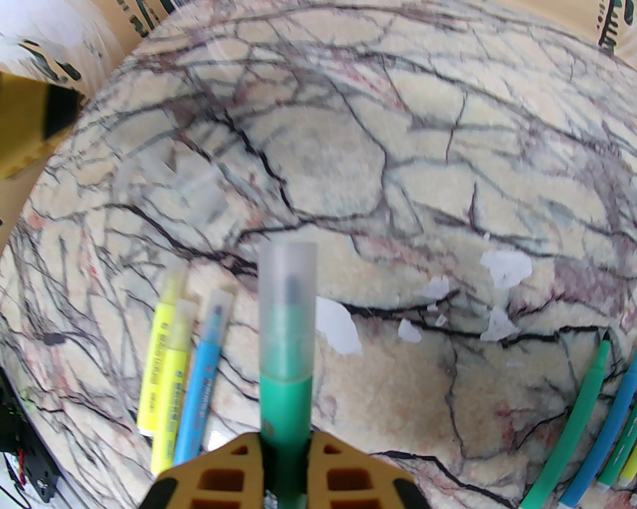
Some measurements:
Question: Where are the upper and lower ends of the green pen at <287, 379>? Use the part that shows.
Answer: <289, 243> and <284, 508>

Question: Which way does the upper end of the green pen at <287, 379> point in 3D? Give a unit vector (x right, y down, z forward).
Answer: x=0.01, y=-1.00, z=0.08

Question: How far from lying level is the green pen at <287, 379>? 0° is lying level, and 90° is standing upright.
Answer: 16°.

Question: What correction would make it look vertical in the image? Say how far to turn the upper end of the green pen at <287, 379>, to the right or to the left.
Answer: Turn it 1° left.

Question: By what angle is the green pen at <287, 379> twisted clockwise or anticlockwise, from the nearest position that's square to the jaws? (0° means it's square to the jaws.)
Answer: 2° clockwise.

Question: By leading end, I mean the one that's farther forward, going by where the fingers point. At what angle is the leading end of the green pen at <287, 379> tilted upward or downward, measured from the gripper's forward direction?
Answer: 59° up.

